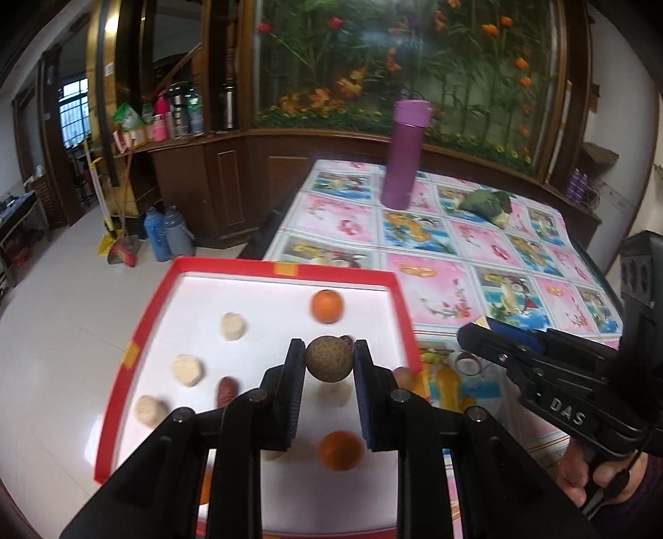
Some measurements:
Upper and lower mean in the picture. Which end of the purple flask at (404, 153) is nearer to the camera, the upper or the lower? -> the upper end
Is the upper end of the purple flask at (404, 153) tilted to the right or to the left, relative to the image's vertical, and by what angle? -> to the right by 10°
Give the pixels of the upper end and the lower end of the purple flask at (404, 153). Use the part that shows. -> (413, 97) and (393, 209)
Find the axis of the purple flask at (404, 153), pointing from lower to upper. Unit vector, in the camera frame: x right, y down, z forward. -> x=0.06, y=-0.75, z=-0.66
